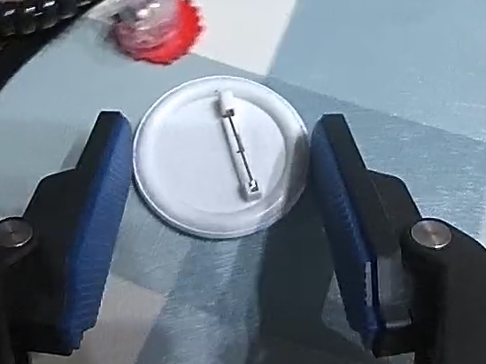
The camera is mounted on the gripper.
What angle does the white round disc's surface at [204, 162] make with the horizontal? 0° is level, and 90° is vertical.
0 degrees.
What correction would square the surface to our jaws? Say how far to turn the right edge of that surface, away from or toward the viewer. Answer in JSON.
{"turn": "none", "degrees": 0}
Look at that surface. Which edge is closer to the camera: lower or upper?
Lower.
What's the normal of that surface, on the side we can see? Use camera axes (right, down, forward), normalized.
(0.03, -0.36, -0.93)
